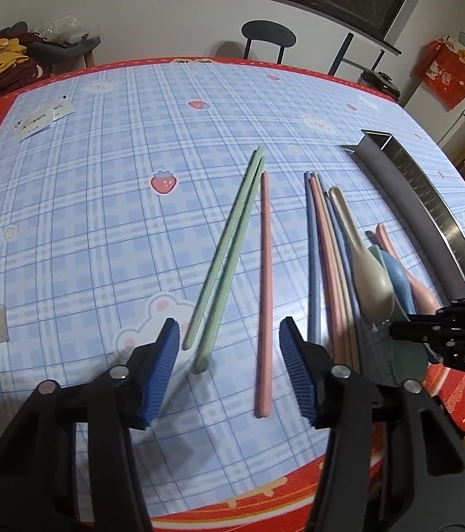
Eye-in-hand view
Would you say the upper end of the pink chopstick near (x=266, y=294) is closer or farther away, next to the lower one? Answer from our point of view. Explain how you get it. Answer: Ends: upper (x=264, y=171); lower (x=263, y=416)
Axis, lower to upper (right, down, forward): x=0.05, y=-0.90, z=0.42
Result: Farther away.
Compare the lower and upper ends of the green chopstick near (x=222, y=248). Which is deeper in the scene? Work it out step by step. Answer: Ends: upper (x=260, y=146); lower (x=185, y=350)
Axis, lower to upper (right, down, forward): x=0.28, y=-0.85, z=0.44
Result: The upper end.
